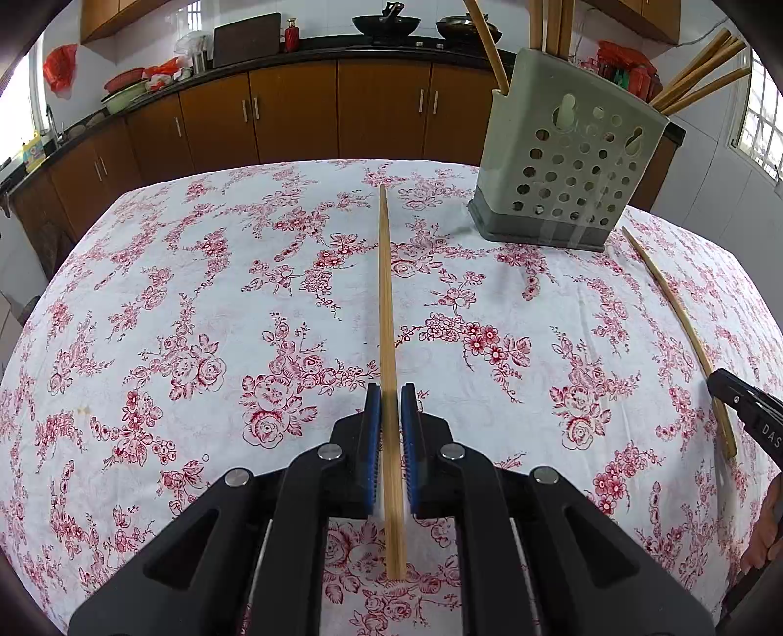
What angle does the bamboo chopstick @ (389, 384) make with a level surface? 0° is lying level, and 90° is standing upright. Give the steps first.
Ends: upper (383, 185); lower (396, 581)
Axis, lower to upper (right, down, forward): [-0.03, -0.79, 0.61]
Up: [0.06, -0.62, -0.78]
Result: 1 degree.
